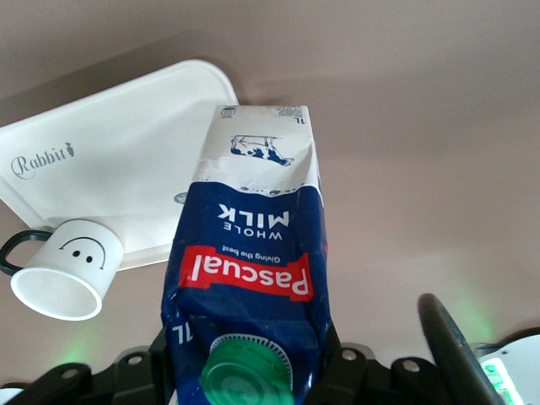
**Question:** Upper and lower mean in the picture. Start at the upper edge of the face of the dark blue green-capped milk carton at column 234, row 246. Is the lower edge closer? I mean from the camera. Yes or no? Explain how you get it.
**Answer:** Normal (right, down, forward): x=0.12, y=-0.77, z=-0.63
Result: Yes

